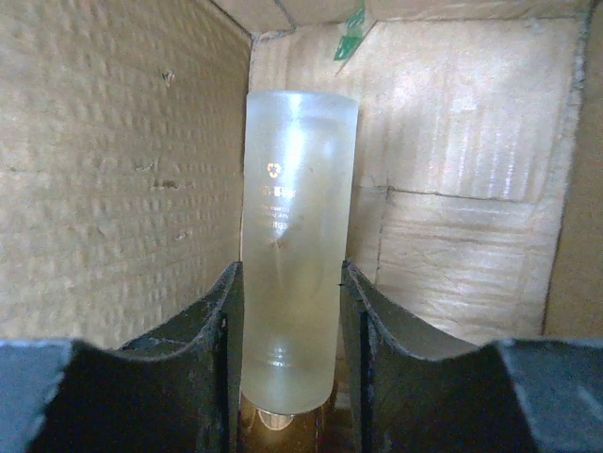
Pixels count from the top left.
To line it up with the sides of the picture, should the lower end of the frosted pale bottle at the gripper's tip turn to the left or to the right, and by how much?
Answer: Turn it right by 4°.
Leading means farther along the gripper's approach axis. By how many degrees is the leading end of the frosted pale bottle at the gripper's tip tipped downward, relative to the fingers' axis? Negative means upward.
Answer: -42
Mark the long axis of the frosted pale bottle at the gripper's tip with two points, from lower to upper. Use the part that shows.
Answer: 284,414 and 305,91
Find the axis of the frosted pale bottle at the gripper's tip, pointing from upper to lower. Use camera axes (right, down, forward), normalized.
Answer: (-0.07, 1.00, 0.05)
